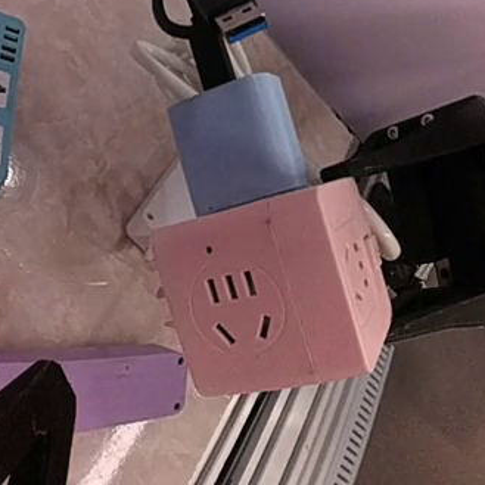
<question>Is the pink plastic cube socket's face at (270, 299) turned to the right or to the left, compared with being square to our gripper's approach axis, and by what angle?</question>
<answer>19° left.</answer>
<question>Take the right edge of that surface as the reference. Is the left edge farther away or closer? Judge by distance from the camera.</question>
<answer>Farther away.</answer>
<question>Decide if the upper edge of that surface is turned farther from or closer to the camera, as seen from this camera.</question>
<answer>Closer.</answer>
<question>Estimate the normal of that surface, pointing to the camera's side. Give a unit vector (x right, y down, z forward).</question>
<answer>(-0.36, 0.17, -0.92)</answer>
